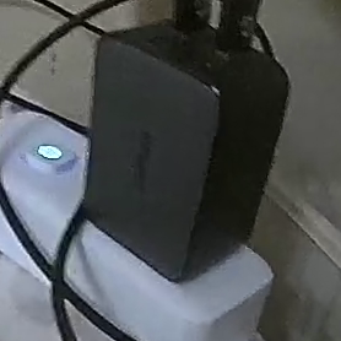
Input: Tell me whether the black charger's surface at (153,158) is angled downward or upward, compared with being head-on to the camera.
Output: down
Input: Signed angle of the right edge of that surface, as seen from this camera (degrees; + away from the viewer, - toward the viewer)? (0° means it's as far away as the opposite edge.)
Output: -38
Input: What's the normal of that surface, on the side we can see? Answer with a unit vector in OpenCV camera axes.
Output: [-0.56, 0.33, -0.76]
